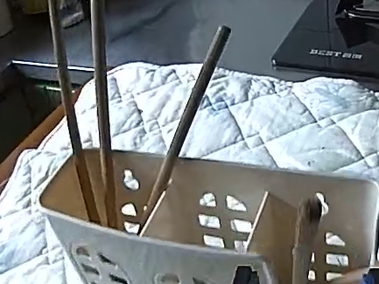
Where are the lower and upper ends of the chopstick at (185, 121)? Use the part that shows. (147, 217) and (226, 26)
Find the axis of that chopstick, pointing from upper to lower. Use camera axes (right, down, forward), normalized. x=-0.35, y=0.83, z=0.44
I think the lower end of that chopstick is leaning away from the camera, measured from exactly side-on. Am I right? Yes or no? yes
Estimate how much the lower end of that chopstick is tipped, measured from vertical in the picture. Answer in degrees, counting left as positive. 22
